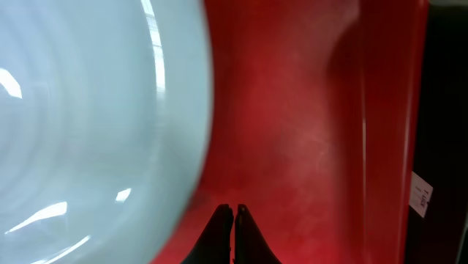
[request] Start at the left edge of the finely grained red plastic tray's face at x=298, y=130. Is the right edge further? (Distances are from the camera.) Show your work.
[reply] Normal (right, down, forward): x=0.14, y=0.30, z=-0.95
Result: Yes
